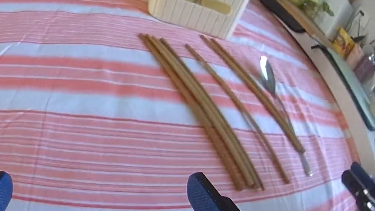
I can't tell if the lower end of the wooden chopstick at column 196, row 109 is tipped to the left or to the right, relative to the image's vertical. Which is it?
Right.
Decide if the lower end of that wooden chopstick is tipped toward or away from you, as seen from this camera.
Toward.
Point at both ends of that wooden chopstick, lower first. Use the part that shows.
column 242, row 189 and column 140, row 34
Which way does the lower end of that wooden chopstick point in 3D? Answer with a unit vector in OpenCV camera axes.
x=0.53, y=0.77, z=-0.35
